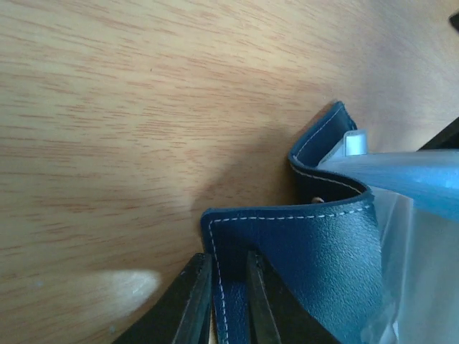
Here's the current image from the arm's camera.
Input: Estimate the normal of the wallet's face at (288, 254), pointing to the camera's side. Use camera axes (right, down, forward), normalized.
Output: [-0.10, 0.12, -0.99]
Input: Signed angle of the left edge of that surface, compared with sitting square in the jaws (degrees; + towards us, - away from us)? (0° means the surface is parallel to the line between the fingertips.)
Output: -6
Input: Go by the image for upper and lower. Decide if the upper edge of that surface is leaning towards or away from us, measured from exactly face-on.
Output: Towards us
